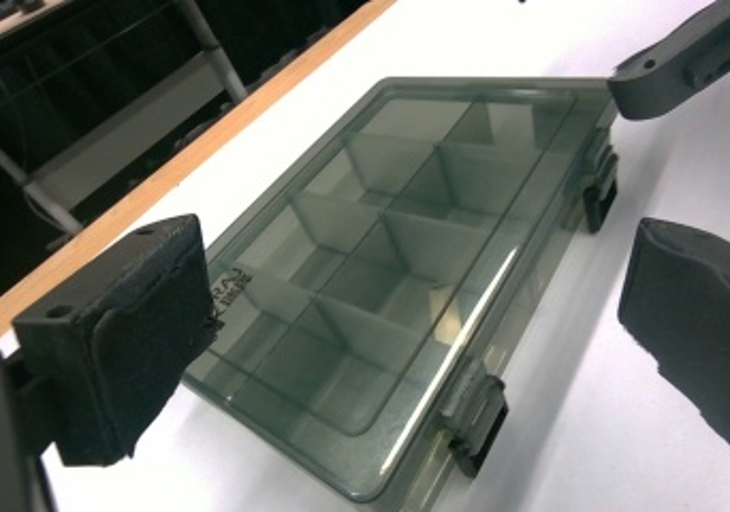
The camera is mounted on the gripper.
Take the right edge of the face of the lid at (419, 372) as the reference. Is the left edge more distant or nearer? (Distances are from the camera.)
More distant

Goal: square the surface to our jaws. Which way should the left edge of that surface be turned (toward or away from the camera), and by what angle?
Turn it 20 degrees toward the camera

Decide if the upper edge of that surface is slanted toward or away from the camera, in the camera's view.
Away from the camera

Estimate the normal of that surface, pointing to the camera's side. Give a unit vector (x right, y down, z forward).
[-0.36, -0.68, -0.63]

